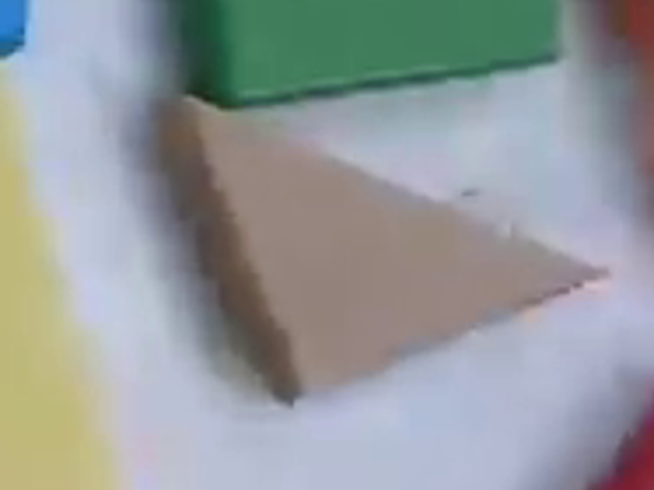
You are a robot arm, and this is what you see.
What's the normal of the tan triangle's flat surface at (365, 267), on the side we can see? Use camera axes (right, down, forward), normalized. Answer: (0.42, -0.06, -0.91)
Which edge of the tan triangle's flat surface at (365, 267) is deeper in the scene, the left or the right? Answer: the right edge
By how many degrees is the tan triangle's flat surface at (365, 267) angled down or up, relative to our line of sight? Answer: up by 3 deg
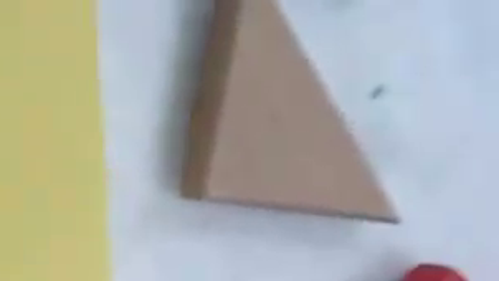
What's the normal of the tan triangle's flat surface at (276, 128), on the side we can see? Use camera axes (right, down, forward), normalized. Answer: (0.40, -0.09, -0.91)
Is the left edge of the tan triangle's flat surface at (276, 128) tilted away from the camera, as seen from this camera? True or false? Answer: false
